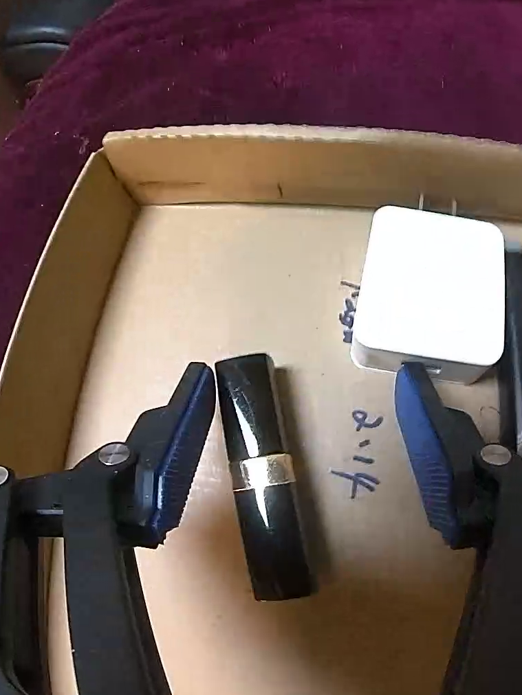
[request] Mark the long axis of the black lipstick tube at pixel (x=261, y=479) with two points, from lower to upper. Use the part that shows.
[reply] (x=286, y=599) and (x=240, y=356)
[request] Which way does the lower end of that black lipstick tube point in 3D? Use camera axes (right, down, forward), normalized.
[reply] [0.15, 0.95, -0.28]
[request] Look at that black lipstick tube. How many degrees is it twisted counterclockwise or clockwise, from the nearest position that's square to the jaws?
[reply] Counterclockwise by 14 degrees
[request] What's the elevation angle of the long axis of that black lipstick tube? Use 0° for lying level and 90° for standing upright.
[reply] 2 degrees
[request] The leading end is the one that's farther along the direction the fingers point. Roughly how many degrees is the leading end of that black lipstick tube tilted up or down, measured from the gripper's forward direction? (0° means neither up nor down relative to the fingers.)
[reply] Up by 48 degrees
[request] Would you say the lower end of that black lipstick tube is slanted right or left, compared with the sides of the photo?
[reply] Right
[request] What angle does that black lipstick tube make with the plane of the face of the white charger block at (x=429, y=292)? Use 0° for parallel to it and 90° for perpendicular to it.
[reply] 0 degrees
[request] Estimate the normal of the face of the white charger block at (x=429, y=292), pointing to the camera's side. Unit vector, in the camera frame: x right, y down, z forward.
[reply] [-0.16, -0.26, -0.95]
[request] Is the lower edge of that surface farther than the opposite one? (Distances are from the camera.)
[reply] No
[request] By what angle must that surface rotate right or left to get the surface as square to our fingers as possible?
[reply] Turn it right by 7 degrees
